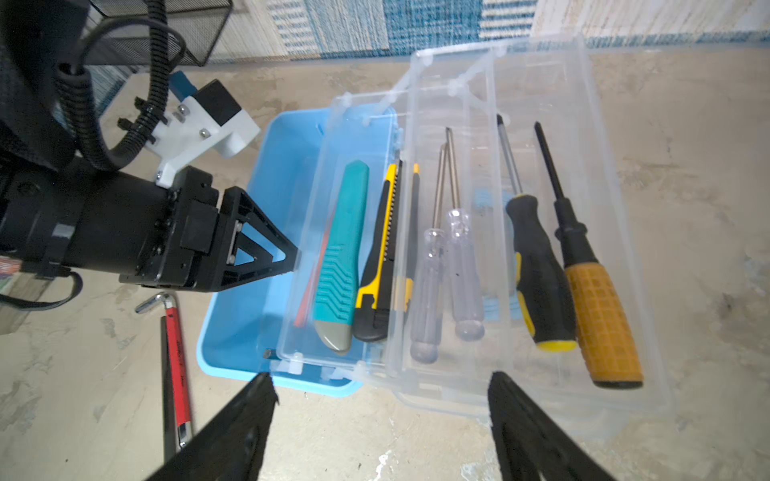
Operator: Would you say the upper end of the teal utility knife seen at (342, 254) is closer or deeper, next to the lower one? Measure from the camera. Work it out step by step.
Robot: Ends: upper (359, 160); lower (325, 352)
Axis, lower to upper (right, down, forward): x=0.11, y=-0.90, z=0.42
Result: deeper
